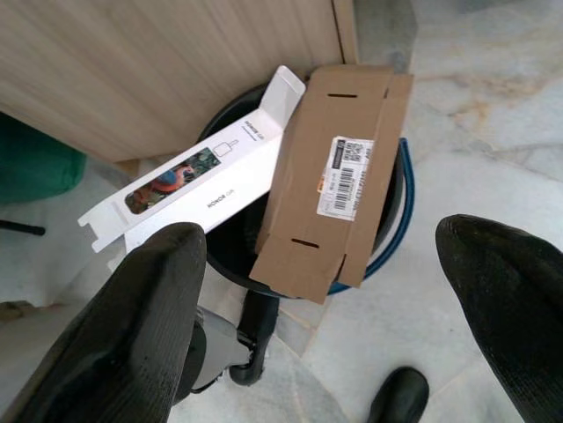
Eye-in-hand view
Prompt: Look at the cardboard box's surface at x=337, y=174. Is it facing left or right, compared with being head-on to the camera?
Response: Left

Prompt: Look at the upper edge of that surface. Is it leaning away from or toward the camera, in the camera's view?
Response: Away from the camera

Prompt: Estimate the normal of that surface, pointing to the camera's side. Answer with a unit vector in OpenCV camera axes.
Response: [-0.36, -0.15, -0.92]

